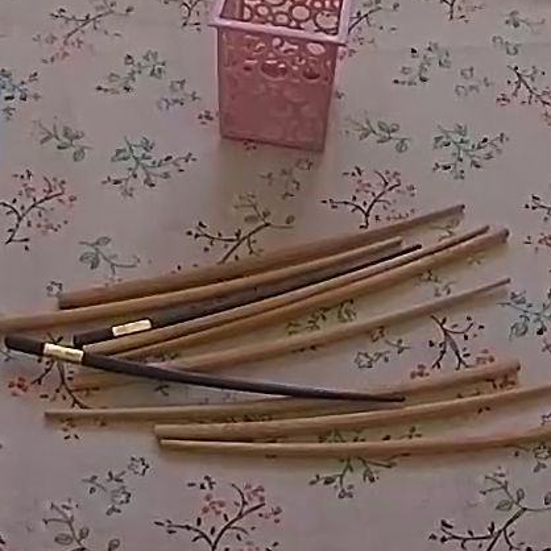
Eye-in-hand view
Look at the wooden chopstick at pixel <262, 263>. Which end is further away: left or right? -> right
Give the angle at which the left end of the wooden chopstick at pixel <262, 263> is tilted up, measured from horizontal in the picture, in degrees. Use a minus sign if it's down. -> -13
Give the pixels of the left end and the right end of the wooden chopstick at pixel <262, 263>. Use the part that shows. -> <56, 301> and <464, 207>
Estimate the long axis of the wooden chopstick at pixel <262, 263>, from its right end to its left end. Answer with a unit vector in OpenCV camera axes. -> [-0.95, 0.25, -0.20]
